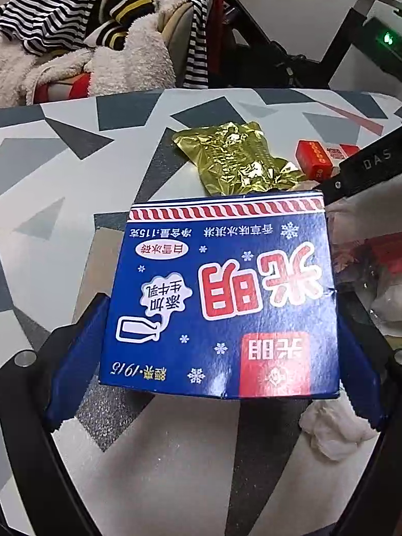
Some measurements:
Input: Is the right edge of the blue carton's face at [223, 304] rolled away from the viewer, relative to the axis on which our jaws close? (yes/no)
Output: No
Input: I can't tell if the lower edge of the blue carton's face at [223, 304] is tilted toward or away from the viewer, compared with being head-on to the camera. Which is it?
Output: Toward the viewer
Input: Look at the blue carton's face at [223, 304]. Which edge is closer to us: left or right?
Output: The right edge
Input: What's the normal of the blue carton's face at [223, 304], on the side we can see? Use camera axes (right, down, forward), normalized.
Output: [-0.20, -0.40, -0.89]
